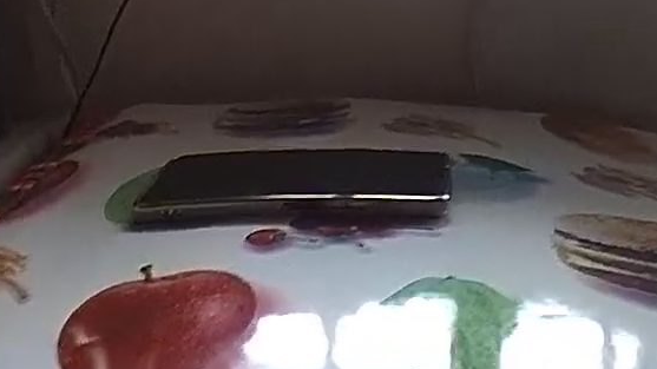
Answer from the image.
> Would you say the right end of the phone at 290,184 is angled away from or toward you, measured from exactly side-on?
Toward
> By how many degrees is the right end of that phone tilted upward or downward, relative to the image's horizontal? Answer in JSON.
{"direction": "up", "degrees": 2}
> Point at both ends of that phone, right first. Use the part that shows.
450,185 and 131,196
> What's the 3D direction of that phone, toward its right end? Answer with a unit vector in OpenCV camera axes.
x=0.99, y=0.02, z=-0.14
